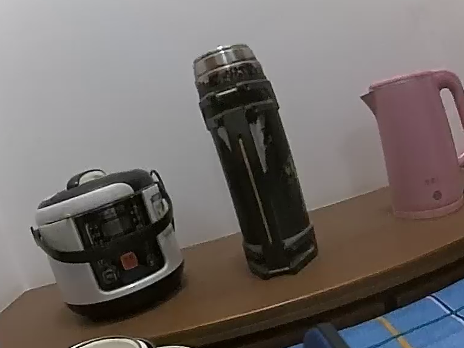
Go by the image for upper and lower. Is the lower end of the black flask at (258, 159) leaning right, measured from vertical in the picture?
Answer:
yes
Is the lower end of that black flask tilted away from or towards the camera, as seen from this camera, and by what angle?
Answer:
3° away
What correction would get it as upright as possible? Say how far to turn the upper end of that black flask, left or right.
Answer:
turn it 1° right
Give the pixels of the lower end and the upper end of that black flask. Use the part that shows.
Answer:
(288, 274) and (219, 47)
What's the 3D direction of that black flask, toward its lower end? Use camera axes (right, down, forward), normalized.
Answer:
[0.29, 0.96, 0.07]
